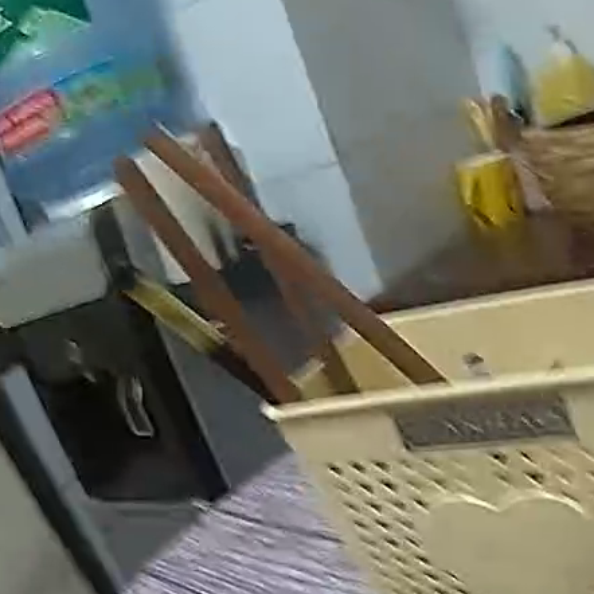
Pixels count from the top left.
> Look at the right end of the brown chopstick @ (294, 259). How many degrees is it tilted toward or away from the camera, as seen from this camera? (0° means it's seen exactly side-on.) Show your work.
Ends: right (438, 388); left (149, 133)
Axis, left to right (right, down, forward): (0.74, 0.66, -0.08)
Result: 7 degrees toward the camera
